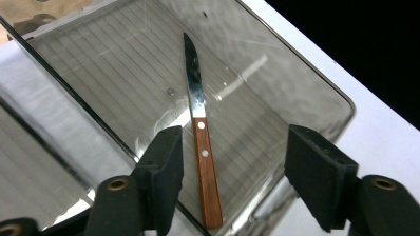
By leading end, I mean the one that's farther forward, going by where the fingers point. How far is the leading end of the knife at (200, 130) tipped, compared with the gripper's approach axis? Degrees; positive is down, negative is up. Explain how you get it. Ends: upper (187, 32); lower (214, 228)
Axis, lower to upper (right, down, forward): (-0.14, -0.90, 0.42)
Fingers: (0.03, -0.27, 0.96)
Result: -50
